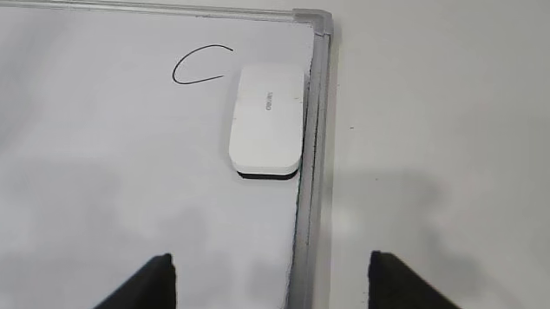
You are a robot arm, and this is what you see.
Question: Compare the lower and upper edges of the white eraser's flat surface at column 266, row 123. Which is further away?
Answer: The upper edge.

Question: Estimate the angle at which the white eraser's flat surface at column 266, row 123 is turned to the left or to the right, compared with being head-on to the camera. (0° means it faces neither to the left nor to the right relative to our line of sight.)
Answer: 3° to the left.

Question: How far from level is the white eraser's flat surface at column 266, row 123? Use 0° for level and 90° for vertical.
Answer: 2°.

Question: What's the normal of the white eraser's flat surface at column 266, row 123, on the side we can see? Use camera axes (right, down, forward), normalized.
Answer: [-0.02, -0.65, -0.76]

